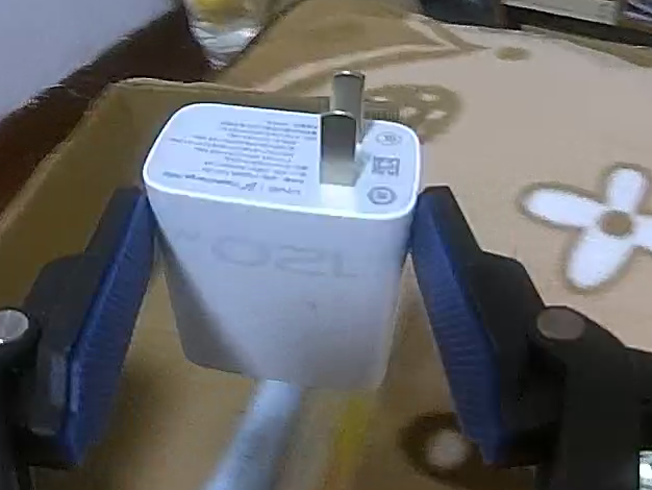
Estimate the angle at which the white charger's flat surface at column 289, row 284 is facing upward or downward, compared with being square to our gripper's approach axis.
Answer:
downward by 5 degrees
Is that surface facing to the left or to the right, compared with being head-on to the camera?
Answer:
to the left
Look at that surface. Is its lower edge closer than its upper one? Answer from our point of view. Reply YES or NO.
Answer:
NO
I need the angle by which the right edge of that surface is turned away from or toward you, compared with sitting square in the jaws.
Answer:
toward me by 11 degrees
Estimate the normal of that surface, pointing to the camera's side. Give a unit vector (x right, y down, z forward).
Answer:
[-0.12, 0.61, -0.78]
